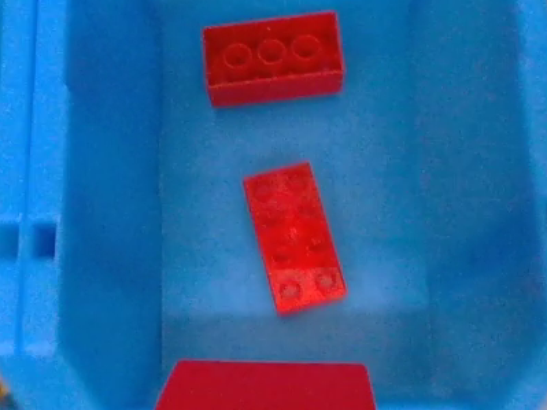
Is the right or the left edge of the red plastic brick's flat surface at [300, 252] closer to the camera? Left.
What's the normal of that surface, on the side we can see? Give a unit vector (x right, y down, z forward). x=0.09, y=-0.20, z=-0.98
